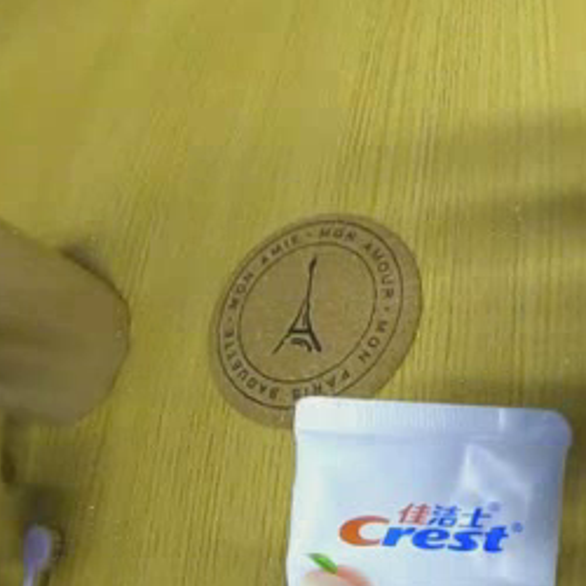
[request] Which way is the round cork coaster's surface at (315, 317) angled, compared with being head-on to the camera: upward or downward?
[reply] upward
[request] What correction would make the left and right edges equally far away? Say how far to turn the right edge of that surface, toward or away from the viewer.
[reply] turn it 33 degrees away from the viewer
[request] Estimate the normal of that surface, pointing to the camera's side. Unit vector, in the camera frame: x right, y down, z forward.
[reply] x=-0.53, y=-0.40, z=-0.75
